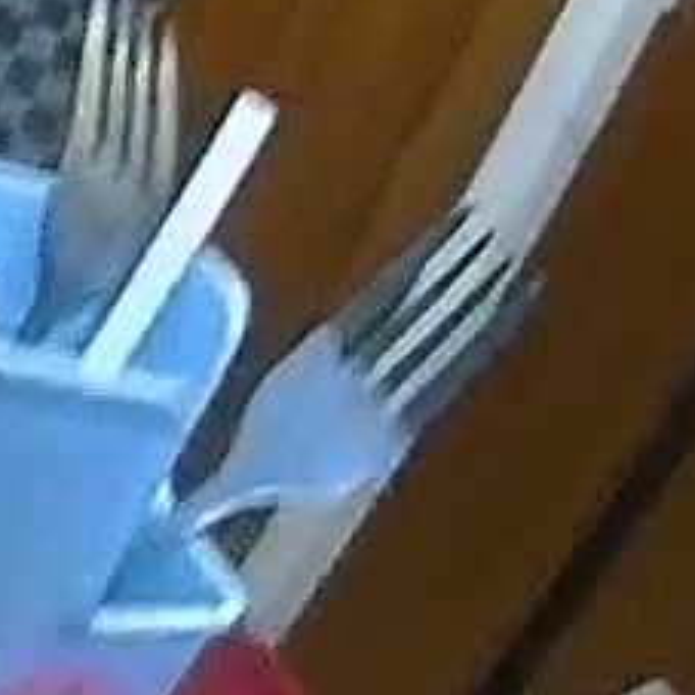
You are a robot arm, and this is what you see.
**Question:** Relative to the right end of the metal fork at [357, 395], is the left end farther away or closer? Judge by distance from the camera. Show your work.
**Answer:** Ends: left [191, 531]; right [518, 256]
Axis, right to left (right, down, forward): [-0.73, 0.59, 0.35]
Result: Farther away

